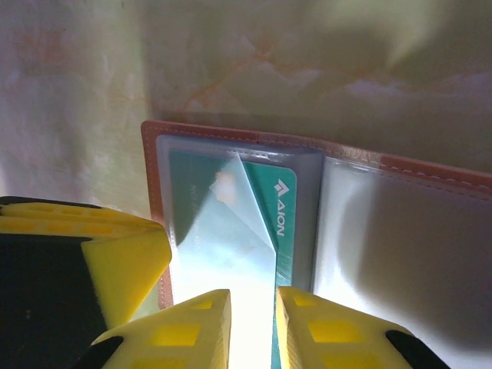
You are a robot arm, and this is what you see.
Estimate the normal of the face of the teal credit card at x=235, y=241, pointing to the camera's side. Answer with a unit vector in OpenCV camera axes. x=-0.58, y=0.28, z=-0.77
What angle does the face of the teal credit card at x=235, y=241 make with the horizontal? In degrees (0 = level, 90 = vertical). 2°
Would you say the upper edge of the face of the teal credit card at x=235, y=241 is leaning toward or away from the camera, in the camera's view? Toward
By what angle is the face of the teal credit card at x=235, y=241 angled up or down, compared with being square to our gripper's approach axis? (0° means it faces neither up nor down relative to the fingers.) 6° up
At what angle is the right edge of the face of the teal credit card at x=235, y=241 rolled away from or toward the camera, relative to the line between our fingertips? 35° toward
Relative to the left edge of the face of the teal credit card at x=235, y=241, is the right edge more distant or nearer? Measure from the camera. Nearer
